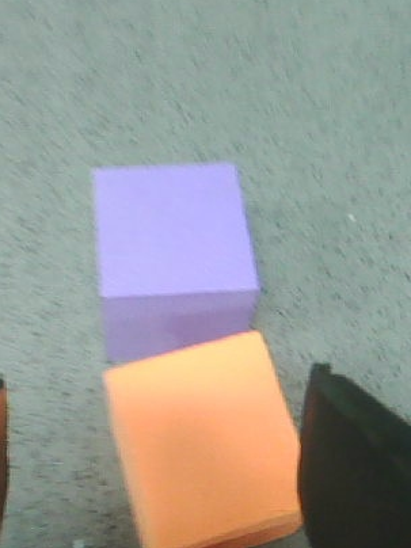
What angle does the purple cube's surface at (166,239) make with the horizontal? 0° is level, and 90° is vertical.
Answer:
2 degrees
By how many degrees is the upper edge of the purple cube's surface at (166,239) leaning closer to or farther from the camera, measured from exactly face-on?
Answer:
32 degrees farther from the camera
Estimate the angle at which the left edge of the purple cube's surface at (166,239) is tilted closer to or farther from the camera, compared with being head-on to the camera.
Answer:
2 degrees closer to the camera
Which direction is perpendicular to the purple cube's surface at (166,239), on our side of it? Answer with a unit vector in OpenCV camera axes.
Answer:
[0.08, -0.48, -0.87]
